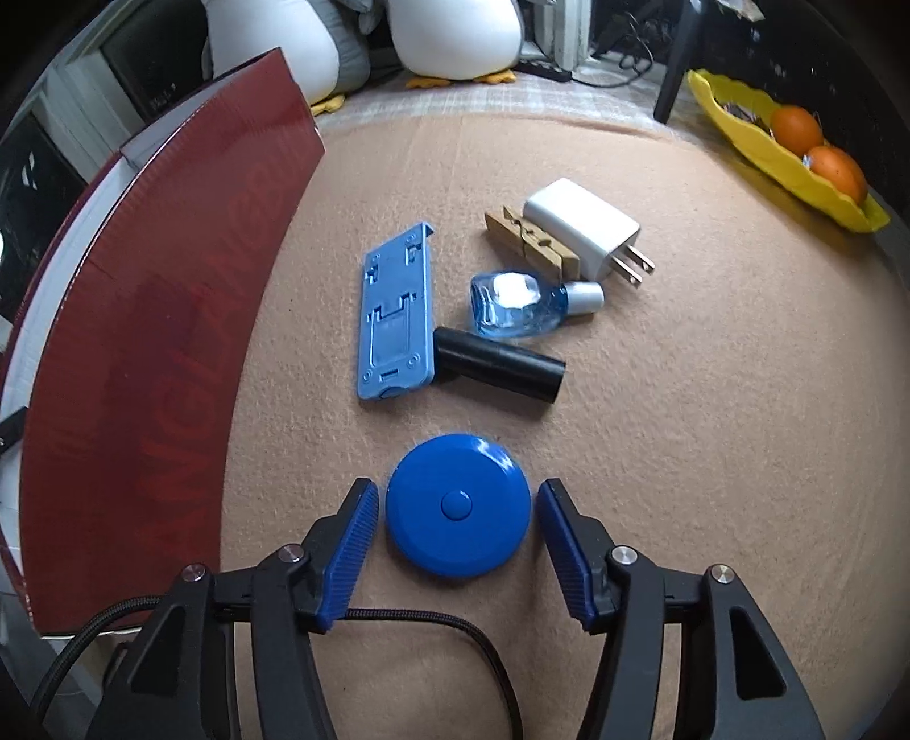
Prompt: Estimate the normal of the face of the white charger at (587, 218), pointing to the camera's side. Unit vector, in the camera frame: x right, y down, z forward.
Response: (-0.12, -0.38, -0.92)

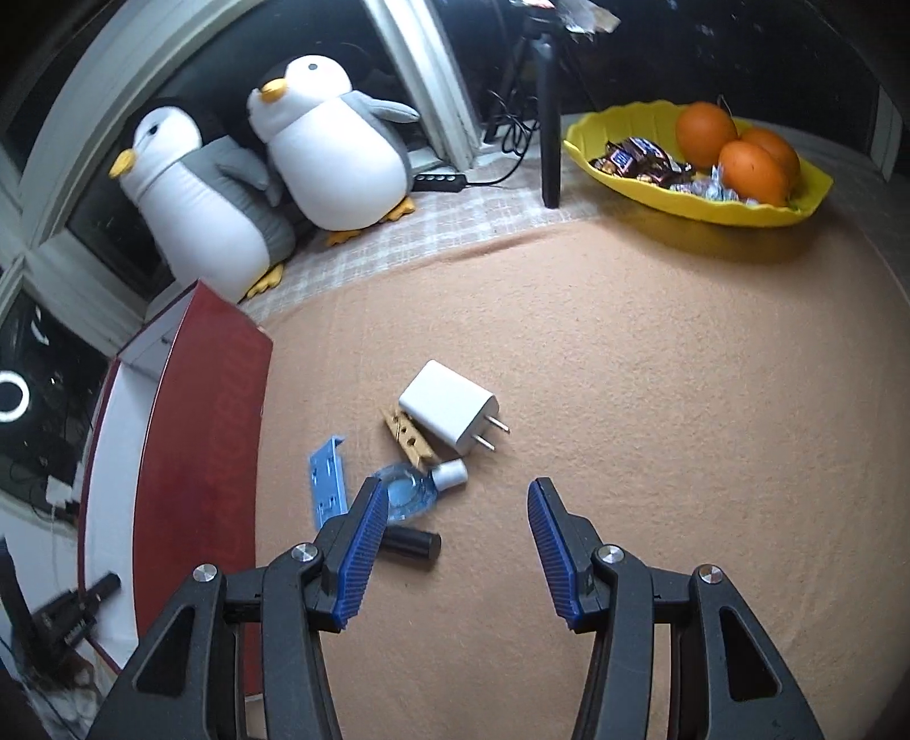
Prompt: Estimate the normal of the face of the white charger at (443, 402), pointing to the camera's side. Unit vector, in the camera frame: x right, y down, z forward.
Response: (-0.31, -0.49, -0.82)

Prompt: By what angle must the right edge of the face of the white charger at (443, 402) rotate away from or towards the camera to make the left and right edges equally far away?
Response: turn it 22 degrees away from the camera

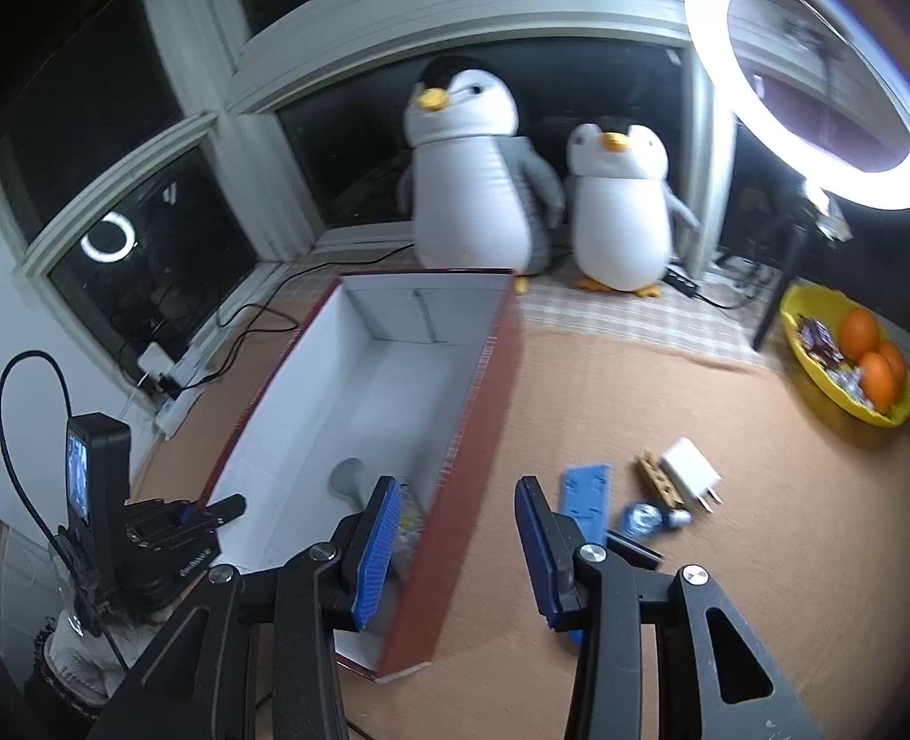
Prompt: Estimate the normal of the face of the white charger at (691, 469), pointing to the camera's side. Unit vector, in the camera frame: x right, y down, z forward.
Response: (-0.21, -0.64, -0.73)

